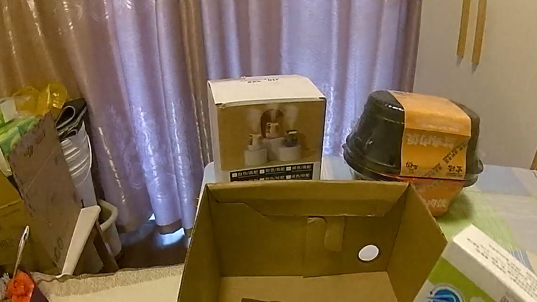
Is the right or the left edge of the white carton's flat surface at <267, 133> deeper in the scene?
The right edge.
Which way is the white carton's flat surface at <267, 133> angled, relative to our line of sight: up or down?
Down.
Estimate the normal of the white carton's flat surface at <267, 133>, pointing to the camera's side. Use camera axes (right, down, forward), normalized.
[0.21, 0.40, -0.89]
